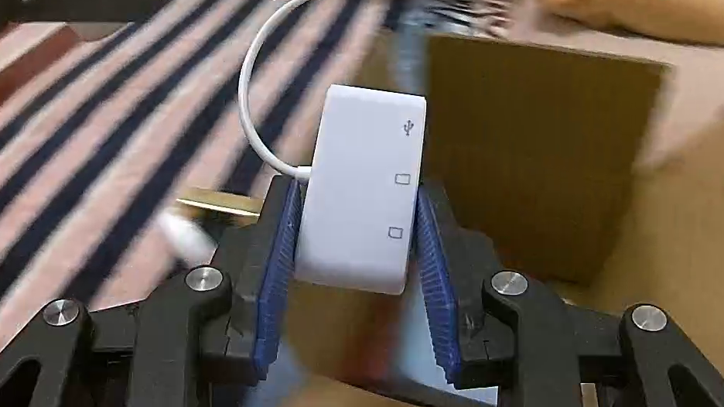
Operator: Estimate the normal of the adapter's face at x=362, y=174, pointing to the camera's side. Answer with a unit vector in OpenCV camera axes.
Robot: x=0.01, y=-0.25, z=-0.97
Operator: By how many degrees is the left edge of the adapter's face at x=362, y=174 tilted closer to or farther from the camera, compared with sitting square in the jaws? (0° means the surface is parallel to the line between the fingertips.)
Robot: 1° farther.
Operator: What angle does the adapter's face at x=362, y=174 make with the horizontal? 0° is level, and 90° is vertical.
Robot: 25°.
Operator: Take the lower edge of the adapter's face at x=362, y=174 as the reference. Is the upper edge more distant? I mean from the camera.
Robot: Yes.
